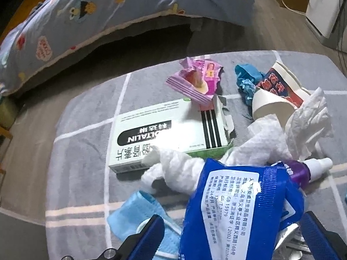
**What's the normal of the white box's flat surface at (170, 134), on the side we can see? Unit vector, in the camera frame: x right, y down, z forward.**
[-0.22, -0.55, -0.81]

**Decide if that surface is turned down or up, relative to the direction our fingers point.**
up

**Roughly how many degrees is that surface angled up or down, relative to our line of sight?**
up by 33 deg

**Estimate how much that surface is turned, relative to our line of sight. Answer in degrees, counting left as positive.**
16

